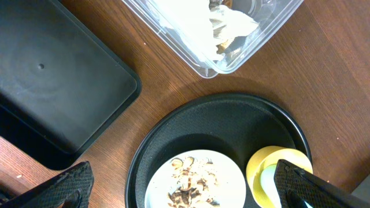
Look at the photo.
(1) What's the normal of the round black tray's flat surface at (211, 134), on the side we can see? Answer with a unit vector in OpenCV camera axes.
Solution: (0.17, 0.14, -0.97)
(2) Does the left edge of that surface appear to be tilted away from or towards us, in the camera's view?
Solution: towards us
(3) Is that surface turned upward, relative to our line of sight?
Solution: no
